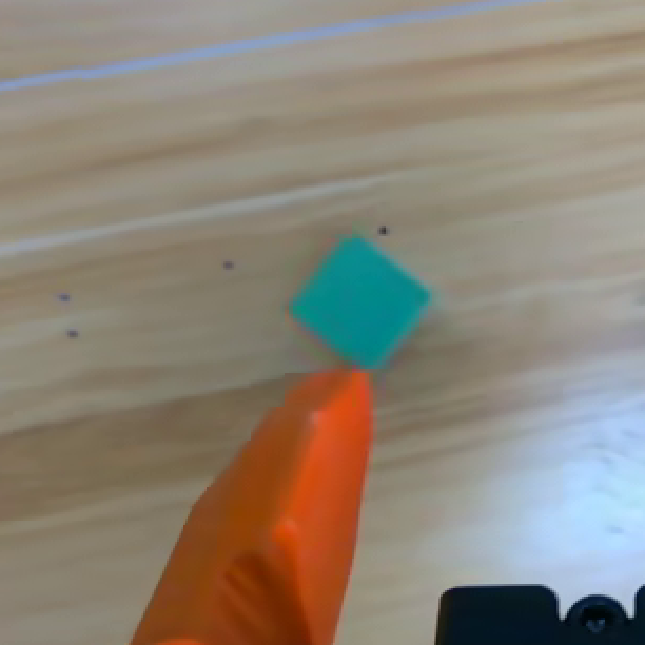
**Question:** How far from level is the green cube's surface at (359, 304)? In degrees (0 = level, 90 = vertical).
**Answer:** 1 degree

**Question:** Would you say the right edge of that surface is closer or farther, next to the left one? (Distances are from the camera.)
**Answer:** Closer

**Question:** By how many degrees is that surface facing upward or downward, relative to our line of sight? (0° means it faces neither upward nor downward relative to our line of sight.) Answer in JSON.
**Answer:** {"direction": "up", "degrees": 3}

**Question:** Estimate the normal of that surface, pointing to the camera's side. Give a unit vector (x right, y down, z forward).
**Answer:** [-0.19, -0.04, -0.98]

